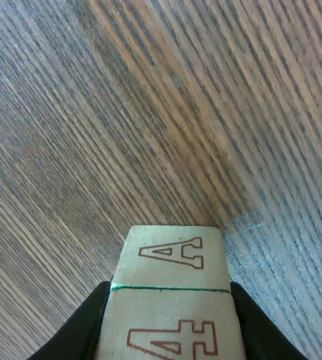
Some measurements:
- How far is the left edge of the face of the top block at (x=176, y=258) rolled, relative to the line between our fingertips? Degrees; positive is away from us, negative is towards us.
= 0
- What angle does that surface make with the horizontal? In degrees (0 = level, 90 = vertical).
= 87 deg
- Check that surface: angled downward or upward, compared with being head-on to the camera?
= upward
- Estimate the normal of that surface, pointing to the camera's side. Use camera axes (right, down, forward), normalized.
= (-0.01, -0.91, -0.42)
